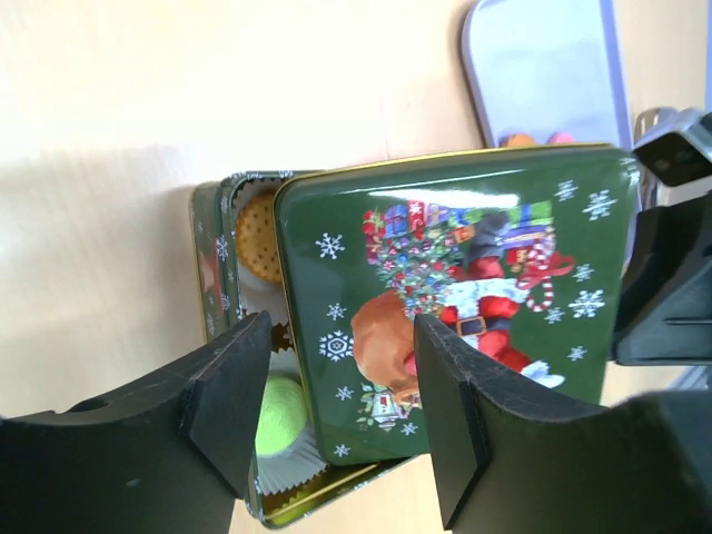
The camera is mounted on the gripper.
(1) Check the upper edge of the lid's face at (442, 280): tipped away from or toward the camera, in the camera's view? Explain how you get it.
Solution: Normal (right, down, forward): x=0.12, y=0.34, z=-0.93
Result: toward the camera
